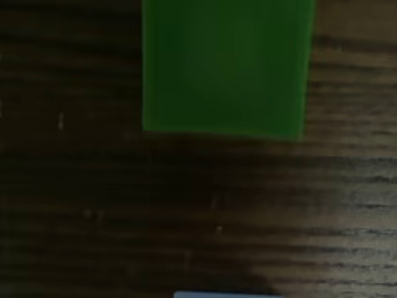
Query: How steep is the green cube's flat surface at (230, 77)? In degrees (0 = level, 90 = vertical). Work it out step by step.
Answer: Normal (right, down, forward): [-0.04, 0.24, -0.97]
Up: [-0.05, 0.15, -0.99]
Result: 5 degrees
